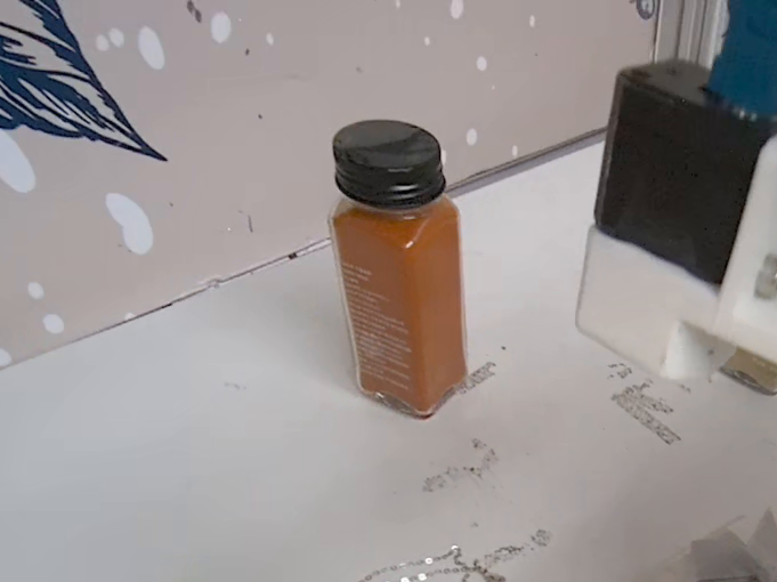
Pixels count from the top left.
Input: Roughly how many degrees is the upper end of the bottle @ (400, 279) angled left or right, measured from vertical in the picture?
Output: 8° left
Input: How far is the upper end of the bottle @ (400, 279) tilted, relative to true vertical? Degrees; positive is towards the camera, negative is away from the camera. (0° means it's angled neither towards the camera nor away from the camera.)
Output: -3
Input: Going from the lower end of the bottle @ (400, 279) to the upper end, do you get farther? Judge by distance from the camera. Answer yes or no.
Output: No
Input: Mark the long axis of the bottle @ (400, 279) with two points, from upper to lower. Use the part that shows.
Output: (378, 120) and (418, 417)
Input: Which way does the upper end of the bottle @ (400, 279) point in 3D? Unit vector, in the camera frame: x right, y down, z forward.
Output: x=-0.09, y=-0.89, z=-0.44
